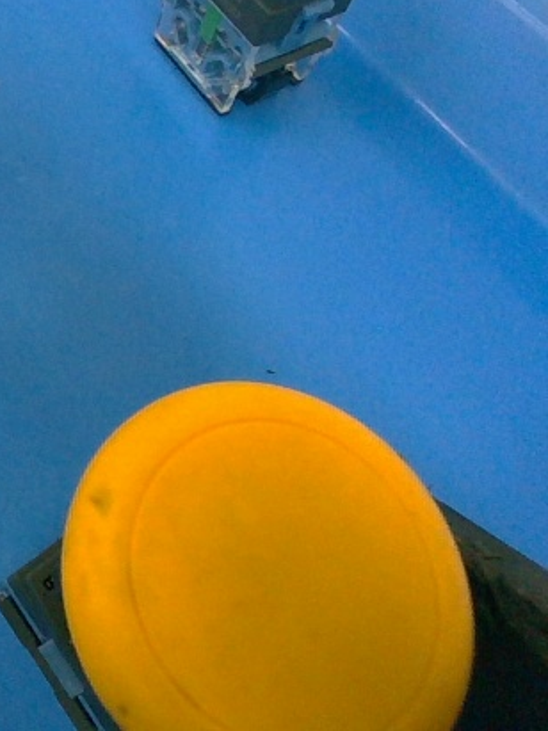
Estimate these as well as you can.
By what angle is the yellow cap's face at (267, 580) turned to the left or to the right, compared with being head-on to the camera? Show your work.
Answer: Normal (right, down, forward): [0.41, -0.35, -0.84]
Result: 24 deg right.
